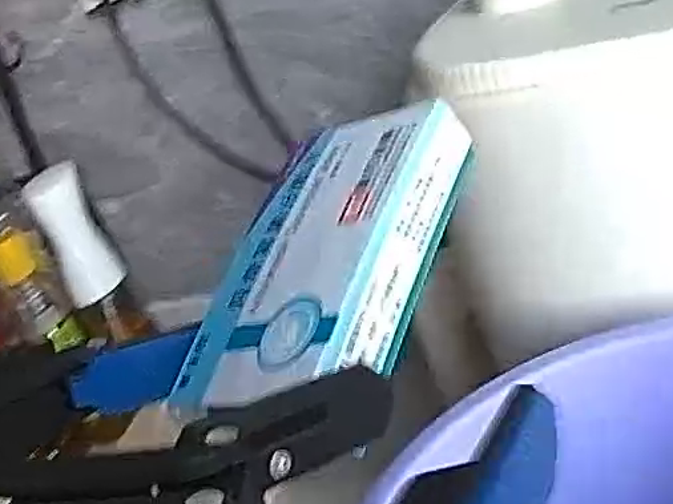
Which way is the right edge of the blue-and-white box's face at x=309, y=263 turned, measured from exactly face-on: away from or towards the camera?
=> towards
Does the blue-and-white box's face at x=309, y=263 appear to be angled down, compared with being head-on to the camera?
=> no
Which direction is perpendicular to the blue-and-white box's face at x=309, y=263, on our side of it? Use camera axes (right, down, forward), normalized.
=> x=-0.59, y=-0.62, z=-0.51
